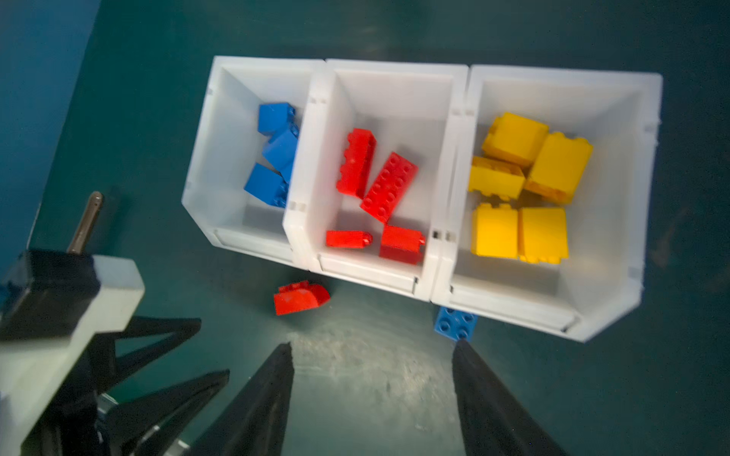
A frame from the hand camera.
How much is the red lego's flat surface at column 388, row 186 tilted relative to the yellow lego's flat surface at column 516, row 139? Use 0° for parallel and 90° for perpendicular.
4 degrees.
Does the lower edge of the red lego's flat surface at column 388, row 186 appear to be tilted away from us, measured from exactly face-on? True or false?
False.
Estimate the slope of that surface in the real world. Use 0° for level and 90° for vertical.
3 degrees.
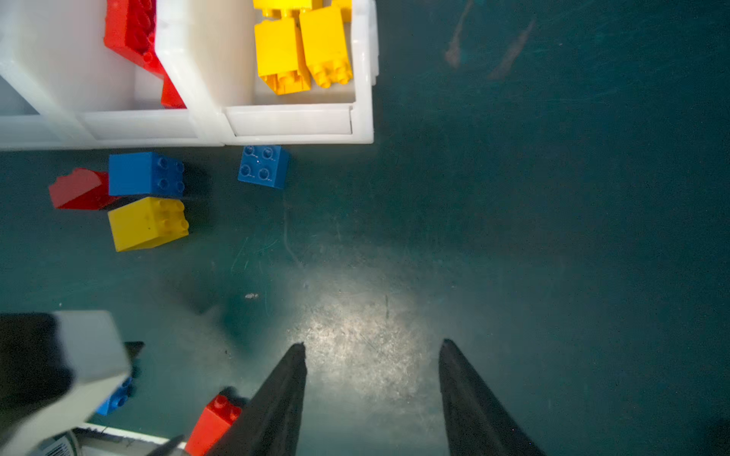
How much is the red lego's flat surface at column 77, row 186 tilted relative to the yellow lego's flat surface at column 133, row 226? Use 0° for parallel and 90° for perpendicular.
3 degrees.
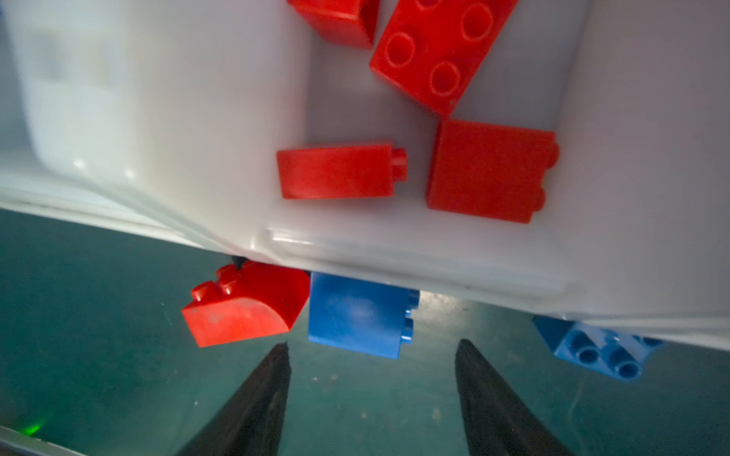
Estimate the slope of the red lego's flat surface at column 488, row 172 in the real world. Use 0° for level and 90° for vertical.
2 degrees.
